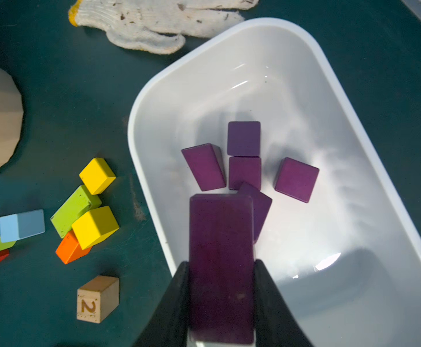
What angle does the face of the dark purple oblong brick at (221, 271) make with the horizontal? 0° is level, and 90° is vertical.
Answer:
10 degrees
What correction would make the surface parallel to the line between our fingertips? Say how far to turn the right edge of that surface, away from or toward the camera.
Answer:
turn it 5 degrees away from the camera
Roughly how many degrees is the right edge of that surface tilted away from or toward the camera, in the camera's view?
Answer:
4 degrees toward the camera
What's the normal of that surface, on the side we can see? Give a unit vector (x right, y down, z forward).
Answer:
x=-0.12, y=-0.11, z=-0.99
